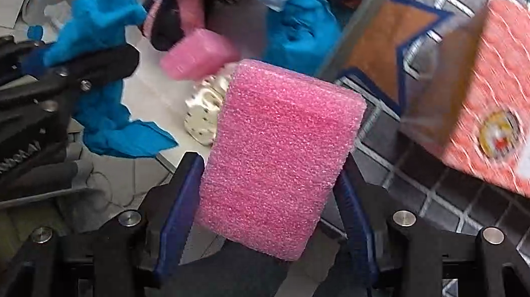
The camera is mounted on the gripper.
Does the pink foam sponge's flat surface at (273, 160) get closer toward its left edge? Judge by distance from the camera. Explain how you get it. Normal (right, down, forward): (-0.21, 0.25, -0.95)
Result: no
